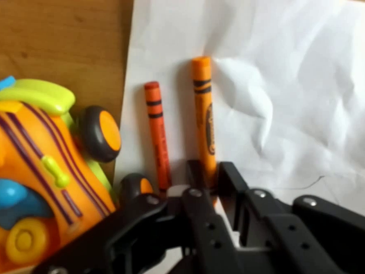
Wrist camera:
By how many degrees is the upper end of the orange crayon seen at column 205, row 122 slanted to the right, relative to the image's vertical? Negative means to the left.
-4
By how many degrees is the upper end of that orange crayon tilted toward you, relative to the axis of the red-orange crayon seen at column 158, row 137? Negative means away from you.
0
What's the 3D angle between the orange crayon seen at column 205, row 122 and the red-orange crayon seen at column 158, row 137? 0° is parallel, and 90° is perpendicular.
1 degree
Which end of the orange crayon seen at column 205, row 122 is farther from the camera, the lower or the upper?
the lower end
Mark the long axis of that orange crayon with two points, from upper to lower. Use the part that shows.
column 200, row 56 and column 209, row 185
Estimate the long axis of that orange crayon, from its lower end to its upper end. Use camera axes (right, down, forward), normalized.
[-0.10, -0.90, -0.42]
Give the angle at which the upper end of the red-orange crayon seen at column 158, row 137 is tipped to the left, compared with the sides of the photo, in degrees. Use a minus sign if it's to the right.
8
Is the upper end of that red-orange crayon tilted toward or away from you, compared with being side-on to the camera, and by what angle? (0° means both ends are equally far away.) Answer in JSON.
{"direction": "toward", "degrees": 26}
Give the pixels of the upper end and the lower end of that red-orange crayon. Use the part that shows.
column 151, row 81 and column 166, row 192
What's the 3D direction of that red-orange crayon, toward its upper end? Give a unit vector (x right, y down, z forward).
[-0.09, -0.90, -0.43]
